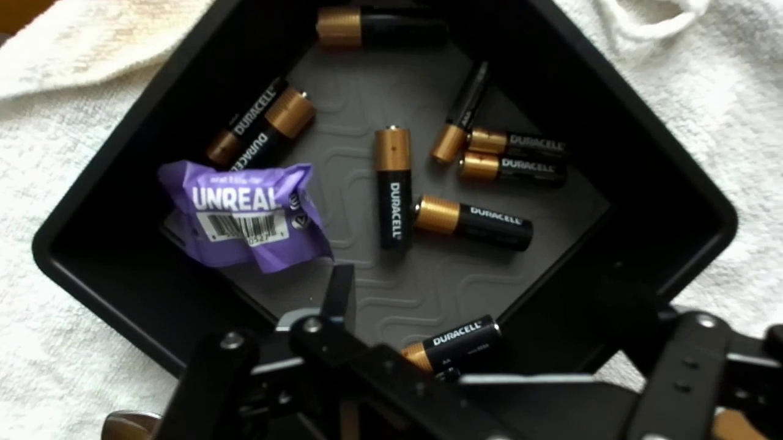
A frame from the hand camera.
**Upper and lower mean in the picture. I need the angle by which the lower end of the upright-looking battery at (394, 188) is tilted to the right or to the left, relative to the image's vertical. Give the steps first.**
Ends: lower (396, 249); upper (391, 125)
Result: Right by 2°.

